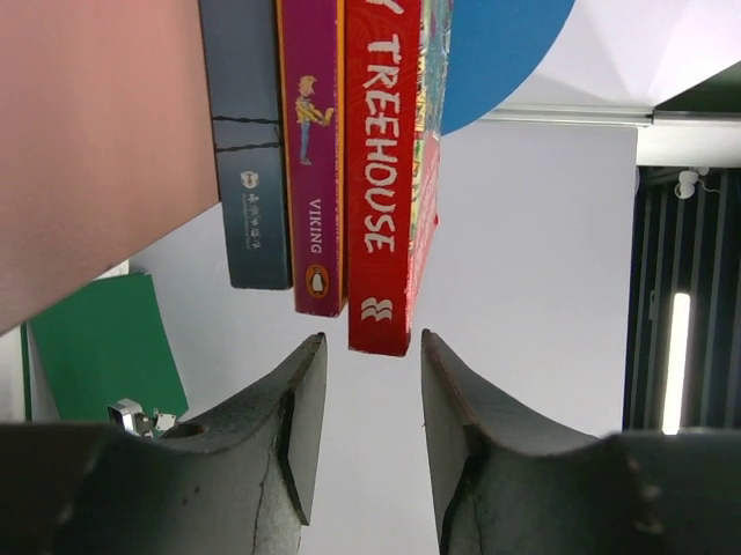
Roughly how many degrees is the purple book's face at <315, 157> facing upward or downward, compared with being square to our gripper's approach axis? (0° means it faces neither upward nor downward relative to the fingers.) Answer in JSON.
{"direction": "up", "degrees": 26}

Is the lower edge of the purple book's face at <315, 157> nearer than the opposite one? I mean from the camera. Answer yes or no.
no

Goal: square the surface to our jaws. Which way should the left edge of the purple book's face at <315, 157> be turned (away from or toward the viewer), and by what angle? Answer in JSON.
{"turn": "toward", "degrees": 6}

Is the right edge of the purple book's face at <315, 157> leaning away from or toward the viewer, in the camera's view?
toward

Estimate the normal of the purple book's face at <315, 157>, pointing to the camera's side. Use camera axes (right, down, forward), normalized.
(-0.12, 0.41, -0.90)

